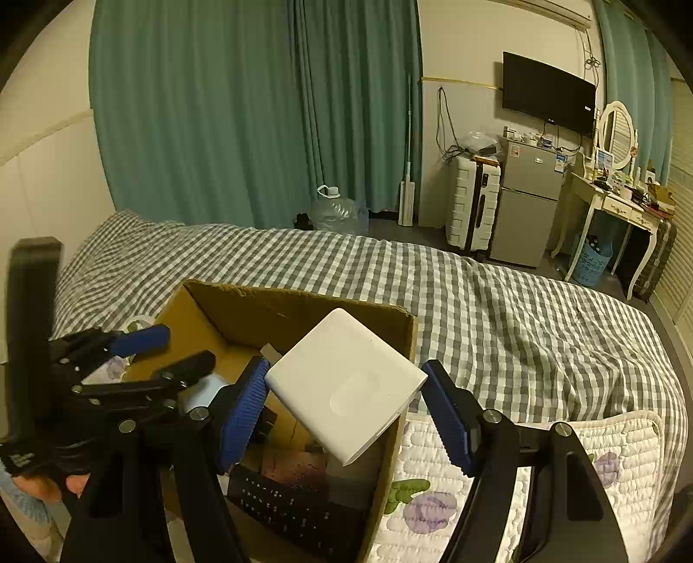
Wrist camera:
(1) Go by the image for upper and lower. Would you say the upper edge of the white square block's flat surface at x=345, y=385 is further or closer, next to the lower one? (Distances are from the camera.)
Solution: further
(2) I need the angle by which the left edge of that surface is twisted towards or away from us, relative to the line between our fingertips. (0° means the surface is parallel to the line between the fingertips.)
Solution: away by 5°
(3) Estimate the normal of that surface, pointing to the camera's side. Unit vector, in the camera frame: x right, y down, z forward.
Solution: x=-0.09, y=-0.59, z=-0.80
